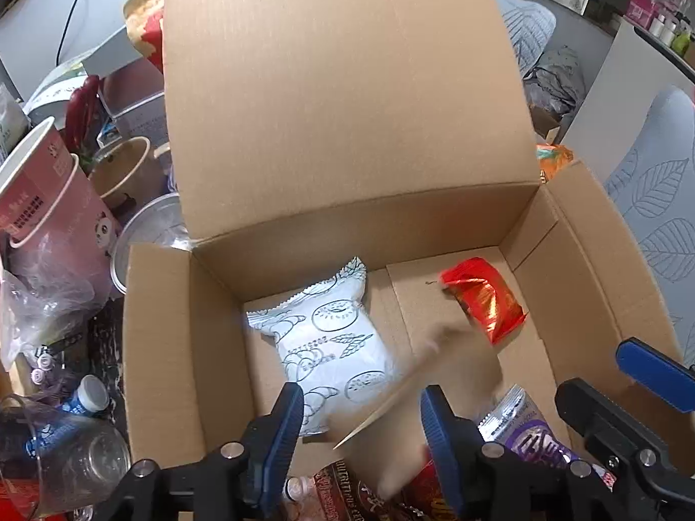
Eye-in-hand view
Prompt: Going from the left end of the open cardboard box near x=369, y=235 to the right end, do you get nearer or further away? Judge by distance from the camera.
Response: further away

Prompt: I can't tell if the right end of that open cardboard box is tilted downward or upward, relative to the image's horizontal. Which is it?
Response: up

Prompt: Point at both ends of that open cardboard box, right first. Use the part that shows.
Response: x=541, y=209 and x=200, y=277

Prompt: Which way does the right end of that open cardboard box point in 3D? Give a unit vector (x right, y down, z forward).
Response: x=0.97, y=-0.22, z=0.12

